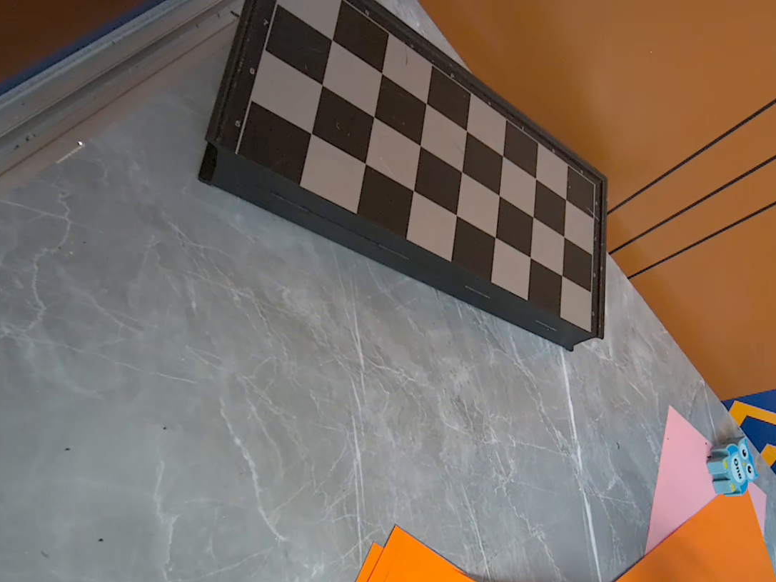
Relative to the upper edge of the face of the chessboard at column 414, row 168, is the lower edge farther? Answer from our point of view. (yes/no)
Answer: no
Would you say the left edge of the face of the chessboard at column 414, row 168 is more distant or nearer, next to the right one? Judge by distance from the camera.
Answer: nearer
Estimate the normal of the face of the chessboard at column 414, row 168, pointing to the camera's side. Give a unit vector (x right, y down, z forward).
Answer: [0.43, -0.37, -0.82]
